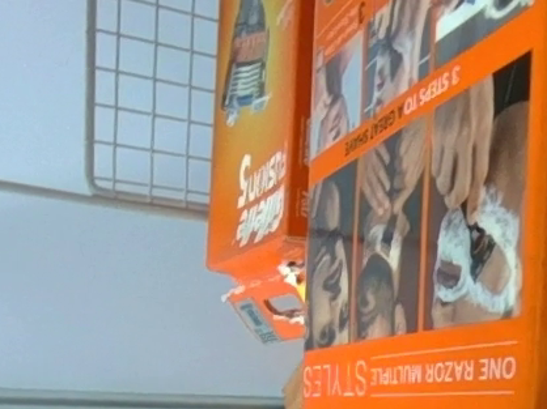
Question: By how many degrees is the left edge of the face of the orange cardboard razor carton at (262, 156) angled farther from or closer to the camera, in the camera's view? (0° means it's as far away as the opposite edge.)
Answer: Farther by 75 deg.

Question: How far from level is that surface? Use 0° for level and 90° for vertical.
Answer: 6 deg.

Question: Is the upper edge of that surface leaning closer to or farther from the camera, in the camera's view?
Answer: Farther.

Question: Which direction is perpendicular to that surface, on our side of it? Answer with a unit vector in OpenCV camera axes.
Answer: x=-0.95, y=-0.17, z=-0.28

